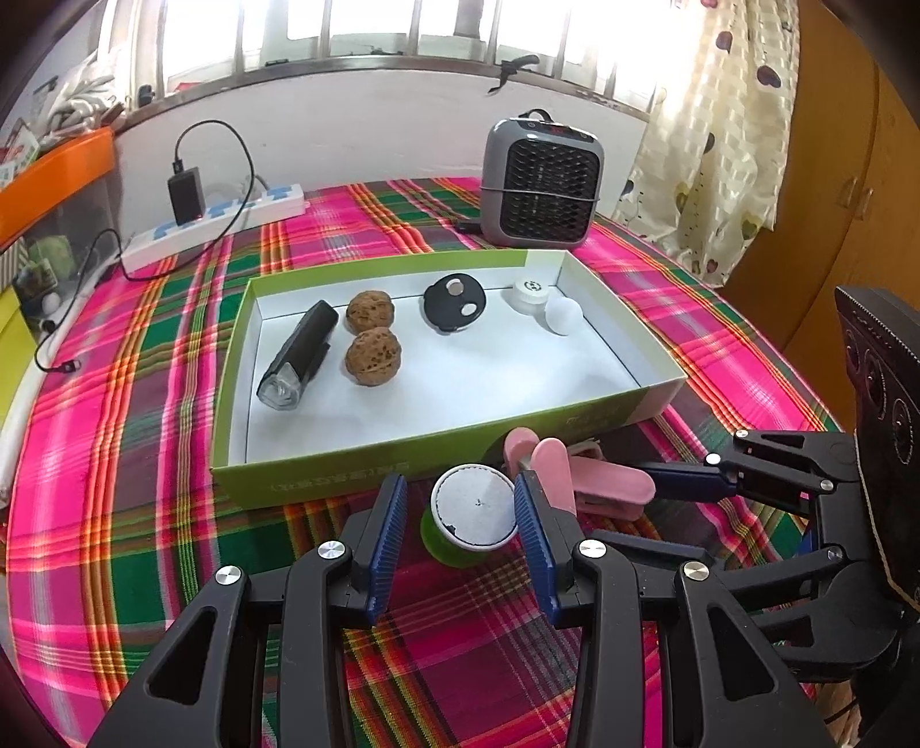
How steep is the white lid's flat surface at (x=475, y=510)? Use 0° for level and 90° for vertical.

3 deg

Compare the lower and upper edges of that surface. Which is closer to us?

lower

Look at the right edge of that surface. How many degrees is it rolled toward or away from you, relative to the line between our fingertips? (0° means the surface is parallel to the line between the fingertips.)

5 deg away

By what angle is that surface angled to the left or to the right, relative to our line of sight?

9 deg right

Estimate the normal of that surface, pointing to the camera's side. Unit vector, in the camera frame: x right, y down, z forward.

(0.11, -0.66, -0.74)

